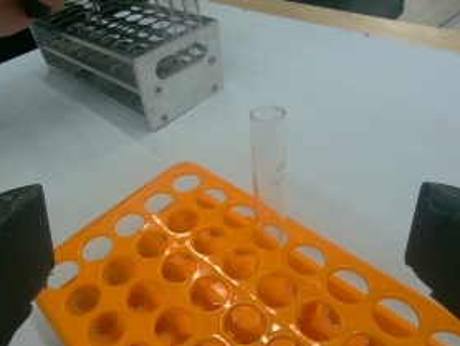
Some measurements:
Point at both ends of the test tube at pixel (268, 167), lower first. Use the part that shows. (271, 227) and (264, 106)
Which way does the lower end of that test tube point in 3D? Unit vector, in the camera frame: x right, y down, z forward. [0.11, 0.80, 0.59]
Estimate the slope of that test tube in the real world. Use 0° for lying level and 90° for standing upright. 84°
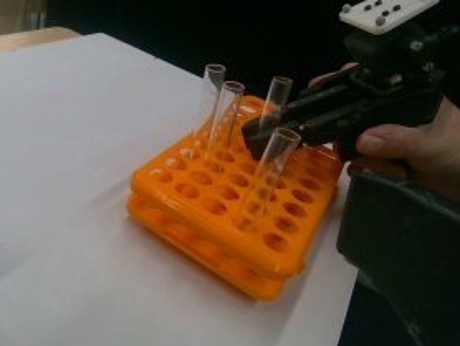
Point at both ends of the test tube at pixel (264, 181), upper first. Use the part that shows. (289, 129) and (241, 230)
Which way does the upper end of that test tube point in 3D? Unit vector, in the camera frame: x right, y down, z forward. [0.32, -0.81, -0.48]
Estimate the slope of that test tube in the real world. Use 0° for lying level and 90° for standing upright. 87°
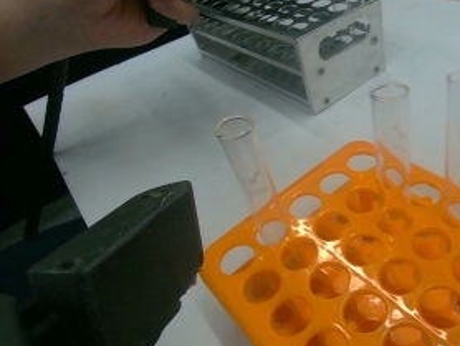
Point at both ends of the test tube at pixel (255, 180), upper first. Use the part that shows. (230, 116) and (278, 242)
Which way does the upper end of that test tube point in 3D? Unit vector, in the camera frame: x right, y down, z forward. [-0.31, -0.73, -0.62]
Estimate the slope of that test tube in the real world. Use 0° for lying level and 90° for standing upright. 86°
